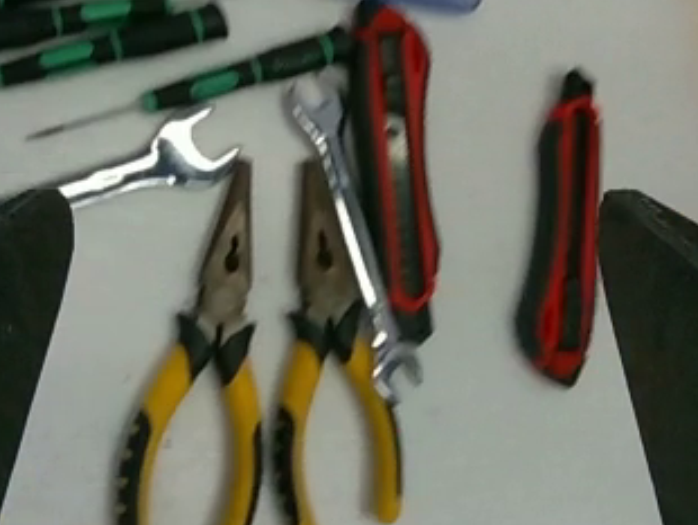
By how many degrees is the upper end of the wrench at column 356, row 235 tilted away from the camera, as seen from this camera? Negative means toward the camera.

-2

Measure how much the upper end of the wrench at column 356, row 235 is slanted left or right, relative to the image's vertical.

Left by 17°

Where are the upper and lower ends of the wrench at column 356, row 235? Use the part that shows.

column 309, row 78 and column 405, row 400

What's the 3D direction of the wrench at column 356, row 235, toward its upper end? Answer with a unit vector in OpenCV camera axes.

(-0.29, -0.96, -0.06)

